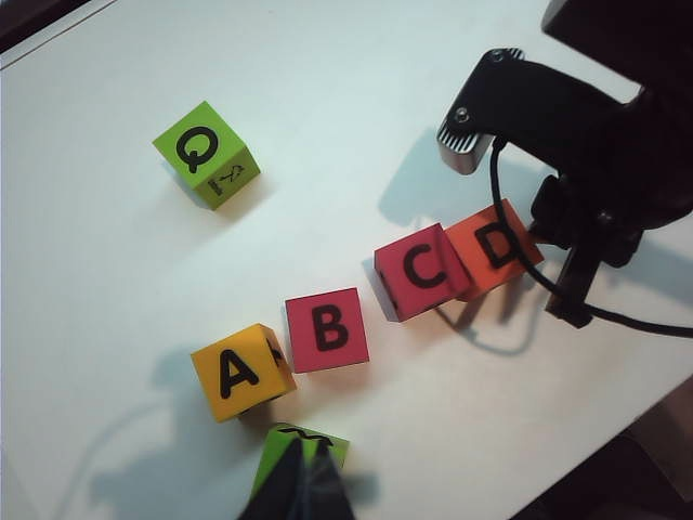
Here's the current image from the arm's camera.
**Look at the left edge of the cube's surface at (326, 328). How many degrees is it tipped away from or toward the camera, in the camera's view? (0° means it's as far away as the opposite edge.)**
Away by 4°

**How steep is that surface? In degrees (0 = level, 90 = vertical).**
2°

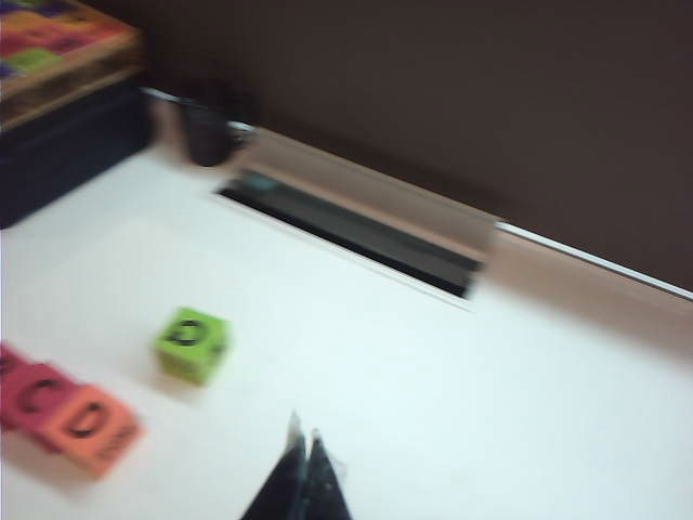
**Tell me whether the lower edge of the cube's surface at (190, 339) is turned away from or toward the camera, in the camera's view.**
Toward

